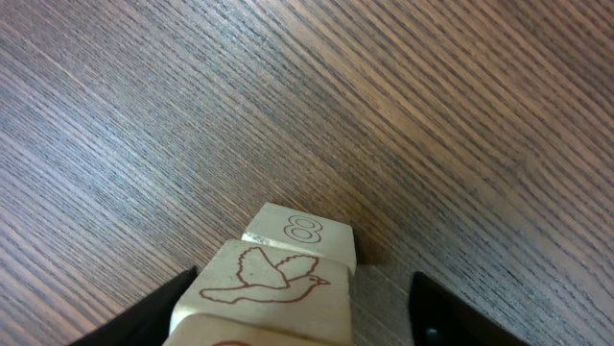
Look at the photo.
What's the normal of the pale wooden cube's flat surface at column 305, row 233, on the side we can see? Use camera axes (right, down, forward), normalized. (0.26, -0.94, -0.21)
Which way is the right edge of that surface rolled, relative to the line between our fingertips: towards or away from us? away
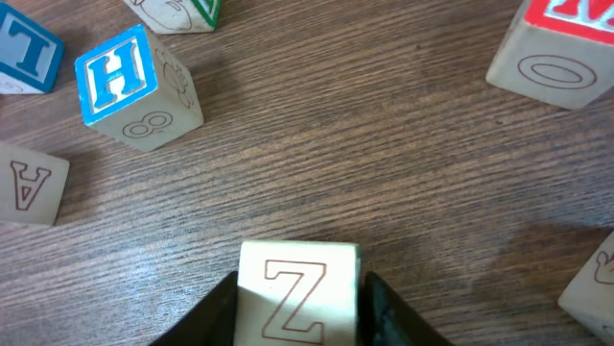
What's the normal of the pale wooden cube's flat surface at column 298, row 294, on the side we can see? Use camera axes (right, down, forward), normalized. (-0.16, -0.23, -0.96)
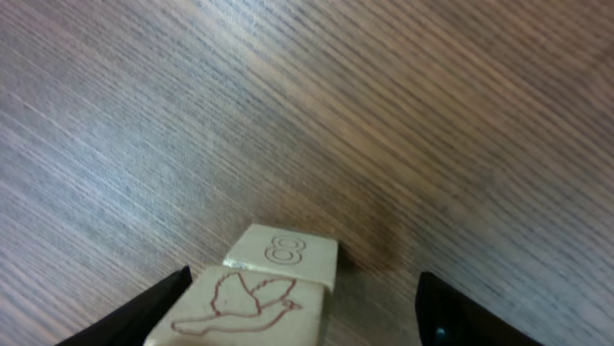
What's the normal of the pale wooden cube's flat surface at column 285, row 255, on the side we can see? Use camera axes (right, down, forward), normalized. (0.17, -0.95, -0.28)
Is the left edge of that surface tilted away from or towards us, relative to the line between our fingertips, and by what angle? towards by 9 degrees
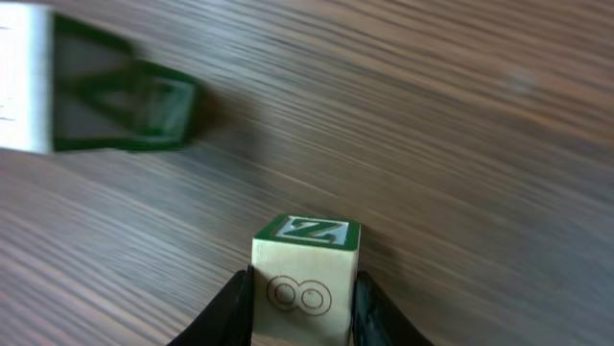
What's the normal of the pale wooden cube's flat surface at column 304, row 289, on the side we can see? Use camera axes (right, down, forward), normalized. (-0.17, 0.09, -0.98)
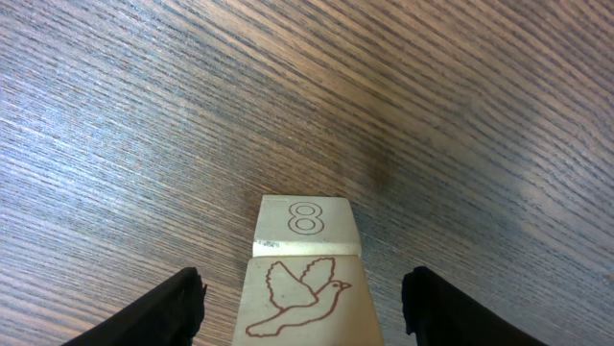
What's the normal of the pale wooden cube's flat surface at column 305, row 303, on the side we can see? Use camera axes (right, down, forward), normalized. (0.02, -0.91, -0.42)
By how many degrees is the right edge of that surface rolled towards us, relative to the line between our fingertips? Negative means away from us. -1
